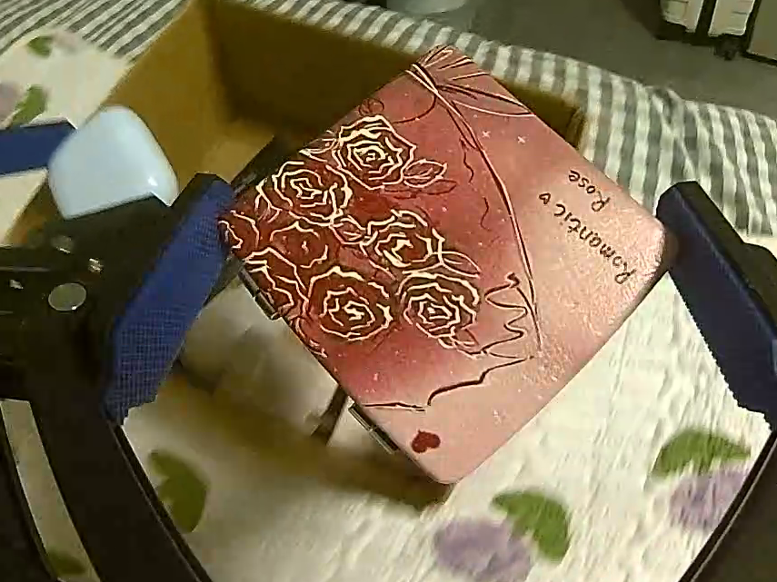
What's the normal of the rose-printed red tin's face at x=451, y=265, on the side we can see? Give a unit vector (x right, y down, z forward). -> [-0.06, -0.17, -0.98]
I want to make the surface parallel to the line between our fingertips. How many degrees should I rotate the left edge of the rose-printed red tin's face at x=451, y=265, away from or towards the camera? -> turn it away from the camera by 2°
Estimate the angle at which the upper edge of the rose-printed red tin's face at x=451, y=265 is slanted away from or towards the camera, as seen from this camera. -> away by 12°
